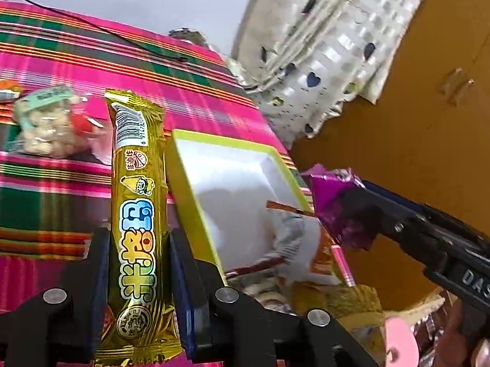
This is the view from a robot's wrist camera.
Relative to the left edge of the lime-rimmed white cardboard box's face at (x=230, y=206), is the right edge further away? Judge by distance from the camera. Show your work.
Normal (right, down, forward): (0.57, -0.62, -0.54)
Result: yes

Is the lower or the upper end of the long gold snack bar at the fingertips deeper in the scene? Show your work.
Ends: upper (x=138, y=89); lower (x=139, y=366)
Axis, lower to upper (right, down, forward): (-0.18, -0.87, 0.46)
Result: the upper end

